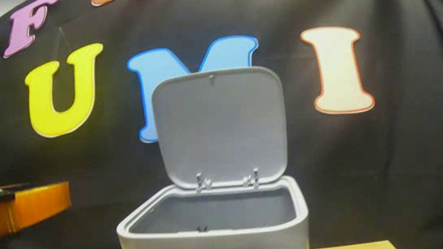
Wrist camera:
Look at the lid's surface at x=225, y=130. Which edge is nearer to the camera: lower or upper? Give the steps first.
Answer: Normal (right, down, forward): (-0.11, 0.12, -0.99)
Result: the upper edge
